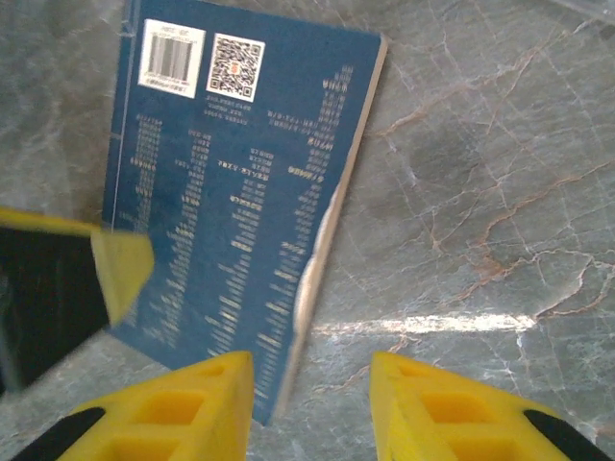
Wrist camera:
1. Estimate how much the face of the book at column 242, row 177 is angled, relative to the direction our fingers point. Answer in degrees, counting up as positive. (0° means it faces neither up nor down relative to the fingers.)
15
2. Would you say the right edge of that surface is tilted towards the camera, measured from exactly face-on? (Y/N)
Y
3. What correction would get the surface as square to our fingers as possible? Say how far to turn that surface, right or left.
turn it right by 15°
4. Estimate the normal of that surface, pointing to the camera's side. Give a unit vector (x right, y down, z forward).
(-0.26, 0.20, -0.94)
